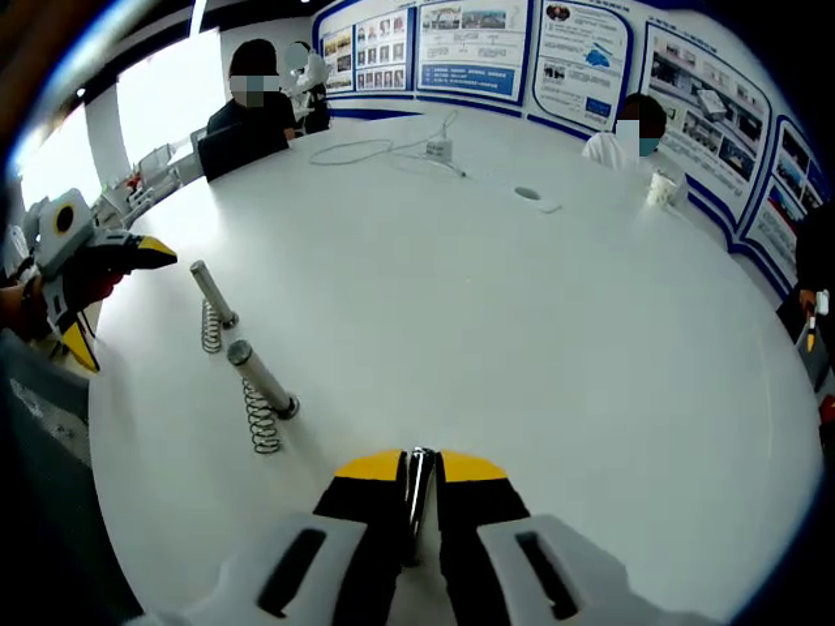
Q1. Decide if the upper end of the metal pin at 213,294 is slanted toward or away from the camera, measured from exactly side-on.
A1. Toward

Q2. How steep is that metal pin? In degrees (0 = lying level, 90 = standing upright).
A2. 89°

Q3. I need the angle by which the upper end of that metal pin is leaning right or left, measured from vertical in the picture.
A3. 32° left

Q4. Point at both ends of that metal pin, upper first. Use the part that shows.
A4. 194,262 and 233,325

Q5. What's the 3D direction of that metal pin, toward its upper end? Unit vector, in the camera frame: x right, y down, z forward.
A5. x=0.02, y=-0.65, z=-0.76

